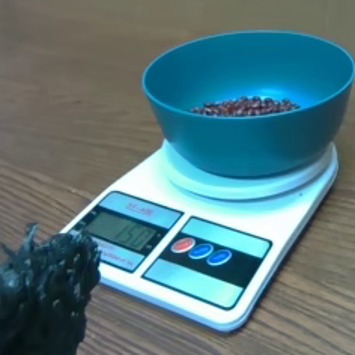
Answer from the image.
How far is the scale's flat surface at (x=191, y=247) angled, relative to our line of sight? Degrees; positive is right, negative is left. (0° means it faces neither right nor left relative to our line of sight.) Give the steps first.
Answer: Normal (right, down, forward): x=-0.20, y=-0.74, z=-0.64
Result: -15
